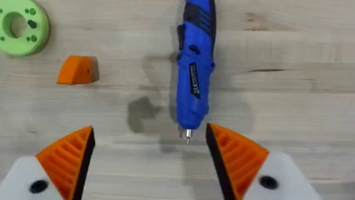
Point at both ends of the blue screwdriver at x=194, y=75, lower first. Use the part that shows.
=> x=188, y=143 and x=201, y=0
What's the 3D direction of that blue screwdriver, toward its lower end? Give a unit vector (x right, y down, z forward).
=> [-0.08, 1.00, 0.05]
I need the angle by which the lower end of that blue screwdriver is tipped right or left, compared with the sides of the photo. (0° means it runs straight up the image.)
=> 5 degrees left
